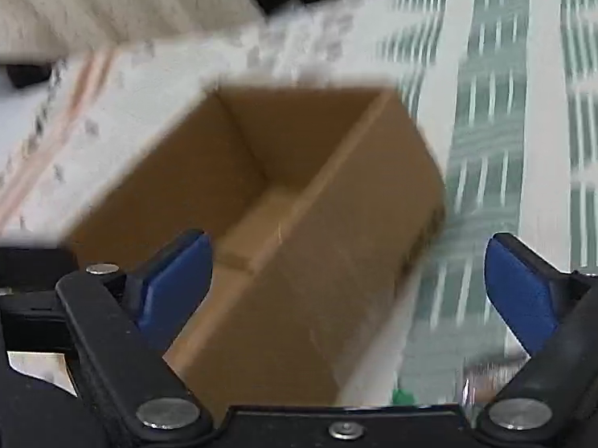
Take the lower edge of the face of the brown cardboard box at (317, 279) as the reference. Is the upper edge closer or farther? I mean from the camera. Closer
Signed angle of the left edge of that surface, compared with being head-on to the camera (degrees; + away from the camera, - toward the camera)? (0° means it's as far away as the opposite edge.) -47
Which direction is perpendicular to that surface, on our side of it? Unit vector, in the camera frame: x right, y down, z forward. x=0.70, y=0.09, z=-0.71
